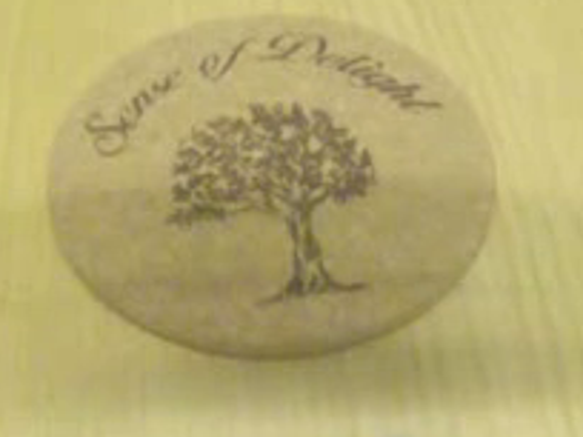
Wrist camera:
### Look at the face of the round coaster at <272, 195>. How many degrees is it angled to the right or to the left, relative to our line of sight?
left by 1 deg

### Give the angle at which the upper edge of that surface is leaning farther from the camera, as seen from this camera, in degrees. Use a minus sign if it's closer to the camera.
33

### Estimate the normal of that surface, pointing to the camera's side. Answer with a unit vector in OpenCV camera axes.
(0.00, -0.52, -0.85)

